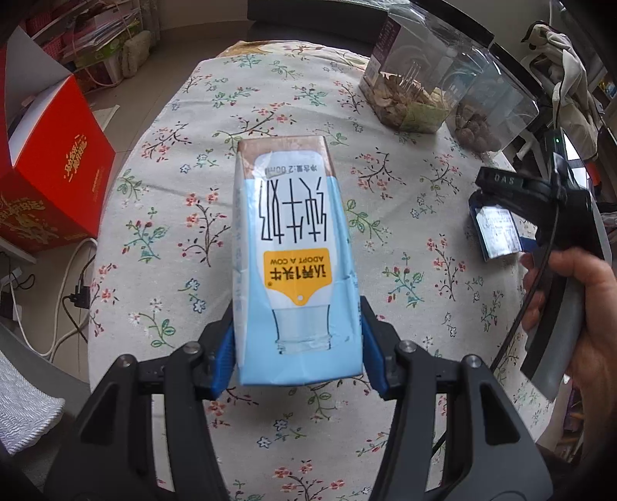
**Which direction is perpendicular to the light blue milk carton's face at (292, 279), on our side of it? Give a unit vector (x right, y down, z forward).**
(0.09, -0.23, -0.97)

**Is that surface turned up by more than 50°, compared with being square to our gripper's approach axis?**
No.

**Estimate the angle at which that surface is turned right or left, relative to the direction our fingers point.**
Right by 3°.

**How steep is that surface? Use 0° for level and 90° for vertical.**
7°.

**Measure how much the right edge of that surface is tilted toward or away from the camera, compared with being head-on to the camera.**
Away by 2°.

